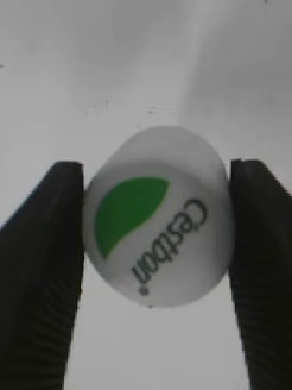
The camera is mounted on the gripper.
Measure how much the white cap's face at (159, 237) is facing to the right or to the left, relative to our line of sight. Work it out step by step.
Normal (right, down, forward): (-0.17, 0.36, -0.92)
Result: Left by 9°
